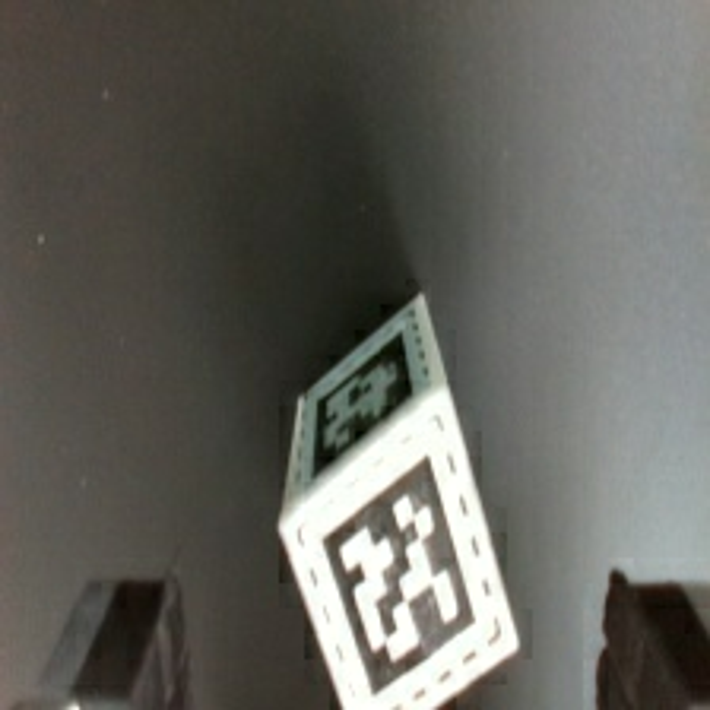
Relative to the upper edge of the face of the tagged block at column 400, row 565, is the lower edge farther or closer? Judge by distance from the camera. farther
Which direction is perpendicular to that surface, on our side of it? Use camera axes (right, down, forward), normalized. (-0.01, 0.28, -0.96)
